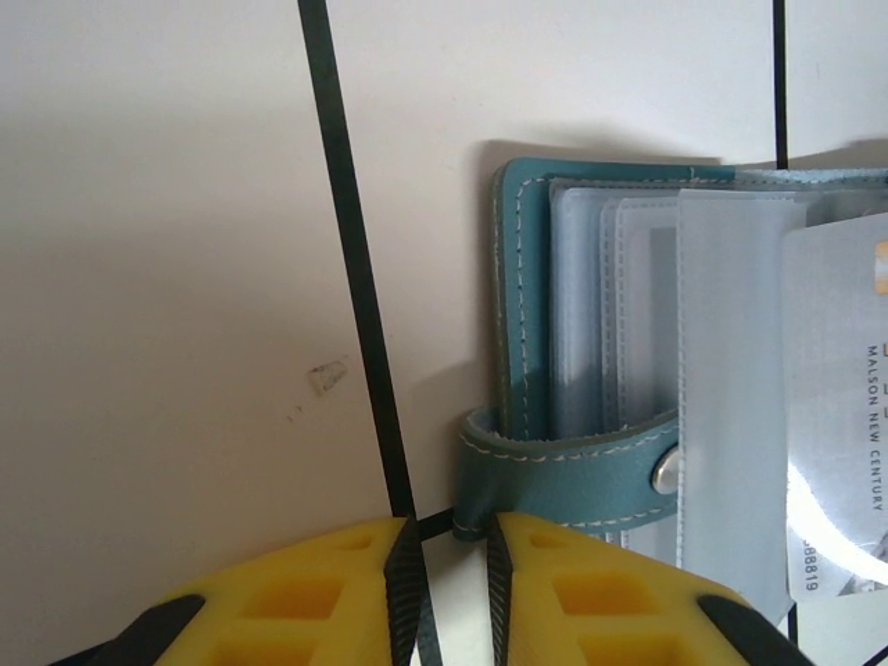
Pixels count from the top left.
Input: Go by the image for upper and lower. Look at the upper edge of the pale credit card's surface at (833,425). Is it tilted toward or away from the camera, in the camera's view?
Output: Toward.
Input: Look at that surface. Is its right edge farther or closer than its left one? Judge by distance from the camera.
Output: Farther.
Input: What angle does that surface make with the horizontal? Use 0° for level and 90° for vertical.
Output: 11°.
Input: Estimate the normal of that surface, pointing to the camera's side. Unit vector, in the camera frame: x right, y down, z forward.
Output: (0.26, 0.16, -0.95)
